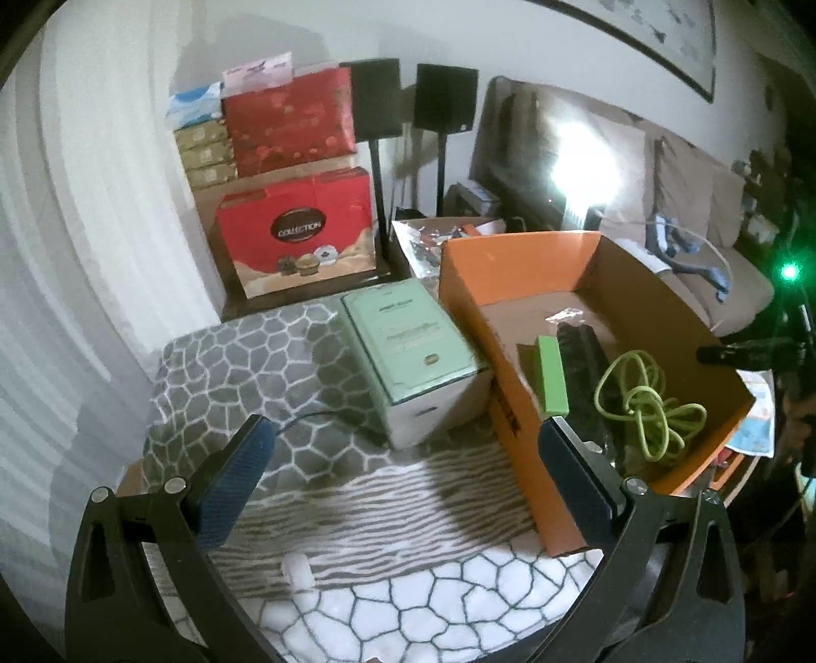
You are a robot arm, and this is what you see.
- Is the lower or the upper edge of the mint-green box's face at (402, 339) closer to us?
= the lower edge
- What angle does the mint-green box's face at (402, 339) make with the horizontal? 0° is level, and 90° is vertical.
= 0°
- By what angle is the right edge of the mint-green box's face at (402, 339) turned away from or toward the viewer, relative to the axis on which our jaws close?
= 2° toward the viewer
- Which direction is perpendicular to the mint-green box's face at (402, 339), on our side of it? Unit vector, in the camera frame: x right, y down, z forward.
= (-0.02, -0.70, -0.71)
